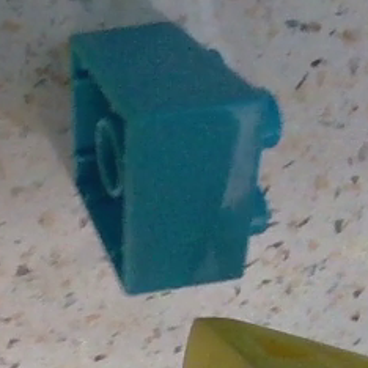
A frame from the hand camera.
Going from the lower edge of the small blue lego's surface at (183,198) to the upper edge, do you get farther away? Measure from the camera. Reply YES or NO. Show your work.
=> Normal (right, down, forward): (0.32, 0.57, -0.76)
Result: NO
